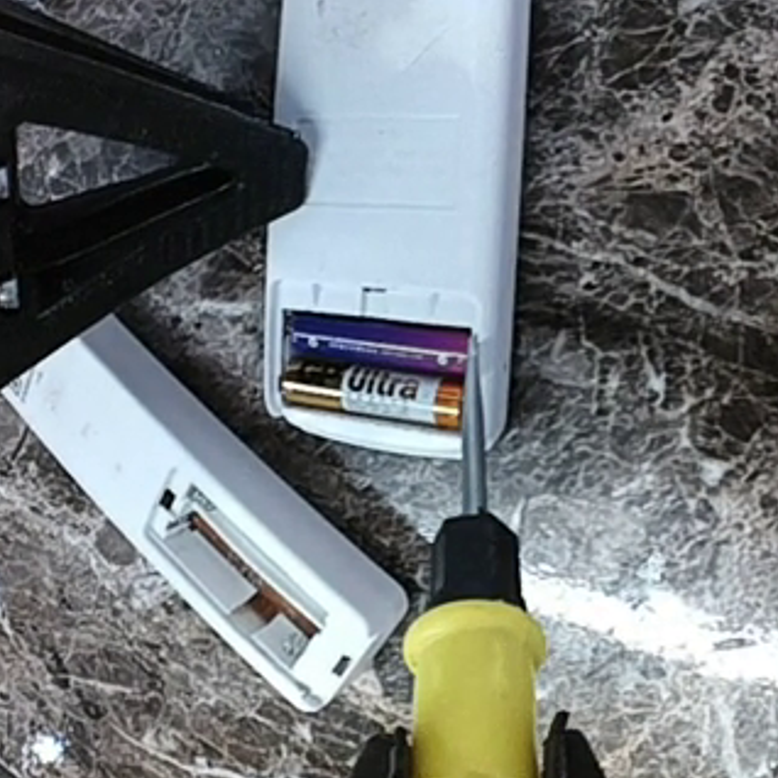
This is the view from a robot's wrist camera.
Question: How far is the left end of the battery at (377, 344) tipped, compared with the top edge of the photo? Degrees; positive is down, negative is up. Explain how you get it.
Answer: Ends: left (288, 332); right (467, 356)
Result: -8

